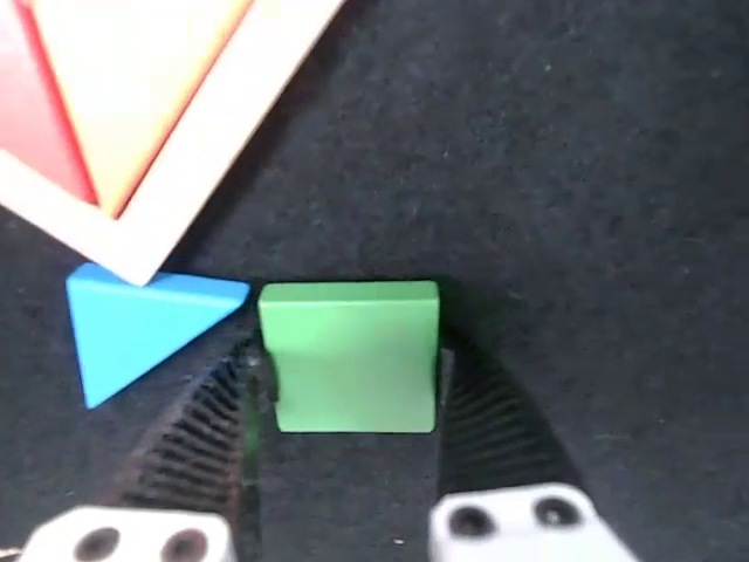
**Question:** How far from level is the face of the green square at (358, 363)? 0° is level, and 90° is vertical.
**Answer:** 1°.

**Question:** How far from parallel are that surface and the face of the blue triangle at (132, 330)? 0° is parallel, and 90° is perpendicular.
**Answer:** 1°.

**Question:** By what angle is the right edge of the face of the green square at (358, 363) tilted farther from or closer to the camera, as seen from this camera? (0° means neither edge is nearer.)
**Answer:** Closer by 4°.

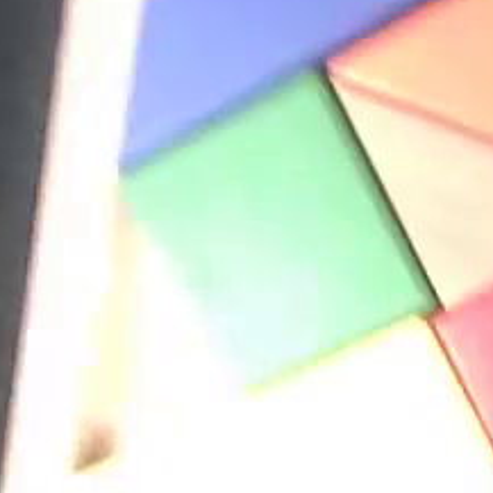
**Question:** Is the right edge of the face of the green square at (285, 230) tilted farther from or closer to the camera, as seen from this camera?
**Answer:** Closer.

